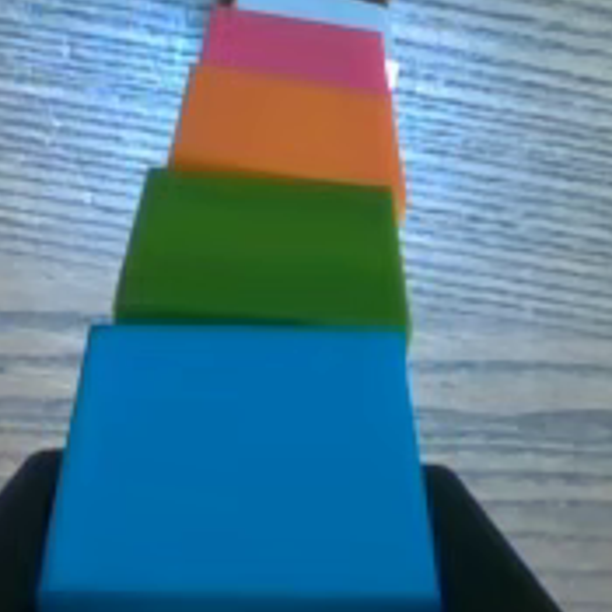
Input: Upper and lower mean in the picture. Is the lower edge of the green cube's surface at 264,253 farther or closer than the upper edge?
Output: Closer.
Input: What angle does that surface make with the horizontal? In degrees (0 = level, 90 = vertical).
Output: 88°.
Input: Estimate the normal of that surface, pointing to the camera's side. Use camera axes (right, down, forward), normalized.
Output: (0.08, -0.81, -0.58)
